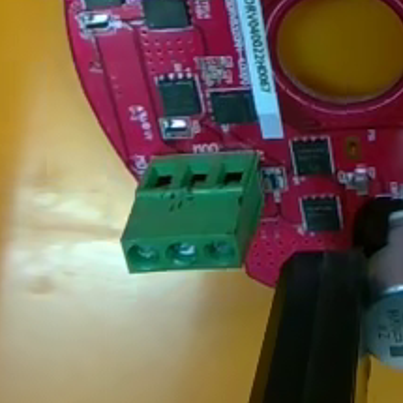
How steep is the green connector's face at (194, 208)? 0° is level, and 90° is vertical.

80 deg

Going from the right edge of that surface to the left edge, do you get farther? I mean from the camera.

yep

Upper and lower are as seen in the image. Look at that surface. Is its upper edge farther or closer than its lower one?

farther

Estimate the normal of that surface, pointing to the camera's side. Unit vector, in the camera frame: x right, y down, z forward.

(-0.12, -0.73, -0.67)

